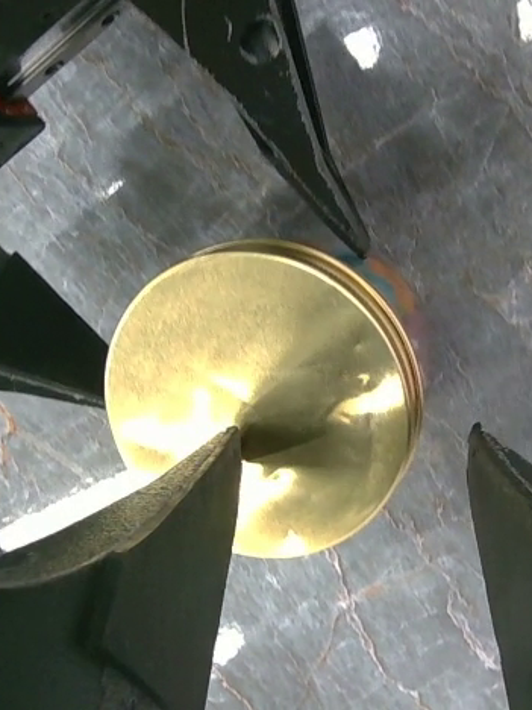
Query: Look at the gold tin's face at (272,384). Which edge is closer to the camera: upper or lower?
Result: upper
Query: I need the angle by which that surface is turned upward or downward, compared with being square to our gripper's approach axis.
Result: 36 degrees up
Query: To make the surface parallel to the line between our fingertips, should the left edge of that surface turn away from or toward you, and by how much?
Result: turn it 12 degrees toward me
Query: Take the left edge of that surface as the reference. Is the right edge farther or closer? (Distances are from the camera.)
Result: closer
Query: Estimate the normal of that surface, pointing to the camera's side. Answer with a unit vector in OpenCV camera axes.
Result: [-0.35, 0.21, -0.91]
